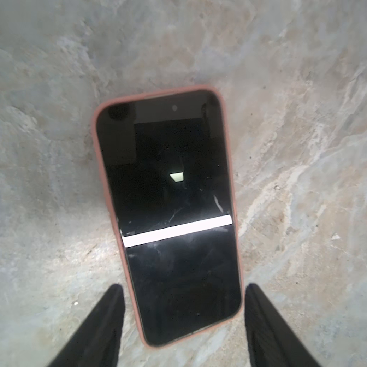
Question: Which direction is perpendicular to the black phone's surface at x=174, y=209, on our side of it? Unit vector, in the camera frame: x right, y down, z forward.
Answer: (0.28, 0.29, -0.91)

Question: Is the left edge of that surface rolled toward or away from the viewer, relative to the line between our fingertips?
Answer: Toward the viewer.

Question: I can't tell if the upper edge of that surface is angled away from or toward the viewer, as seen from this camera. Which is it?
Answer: Toward the viewer.

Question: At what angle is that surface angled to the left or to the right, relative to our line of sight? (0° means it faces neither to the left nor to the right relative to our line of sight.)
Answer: 15 deg to the right.

